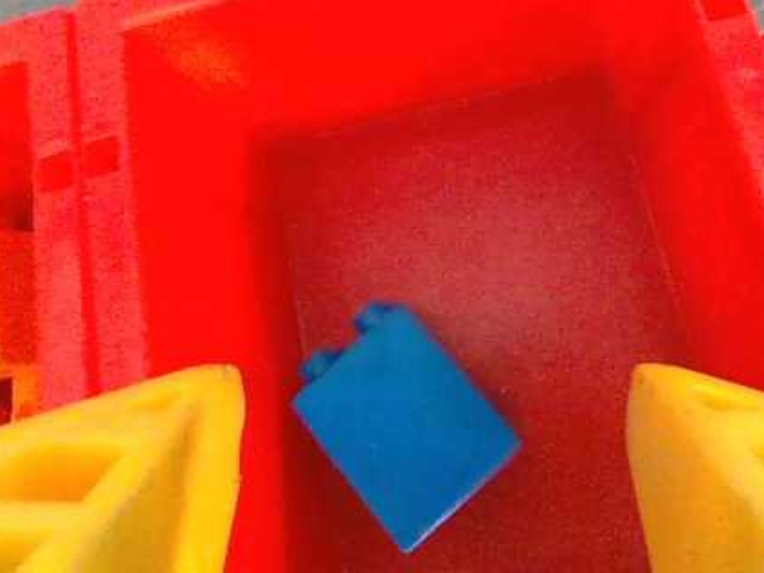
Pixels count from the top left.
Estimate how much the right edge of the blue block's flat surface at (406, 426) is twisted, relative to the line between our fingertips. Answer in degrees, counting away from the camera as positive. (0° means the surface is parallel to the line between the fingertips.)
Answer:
-8
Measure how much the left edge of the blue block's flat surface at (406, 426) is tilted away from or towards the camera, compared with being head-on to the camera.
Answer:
away from the camera by 10°
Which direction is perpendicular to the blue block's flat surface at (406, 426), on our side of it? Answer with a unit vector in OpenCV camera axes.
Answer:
(-0.21, -0.13, -0.97)
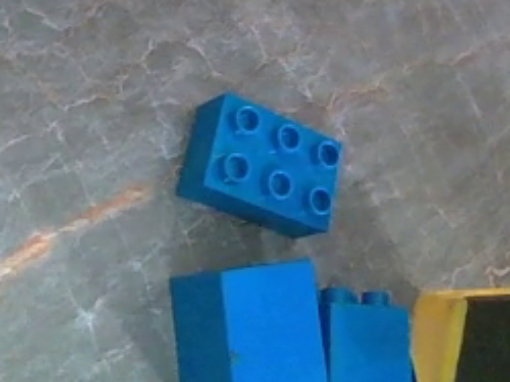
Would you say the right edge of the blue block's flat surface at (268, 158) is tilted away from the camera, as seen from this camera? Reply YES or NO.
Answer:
YES
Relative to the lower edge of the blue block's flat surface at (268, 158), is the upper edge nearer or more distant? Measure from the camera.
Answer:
more distant
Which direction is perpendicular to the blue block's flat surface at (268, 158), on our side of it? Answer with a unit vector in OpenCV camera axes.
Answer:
(0.50, -0.17, -0.85)
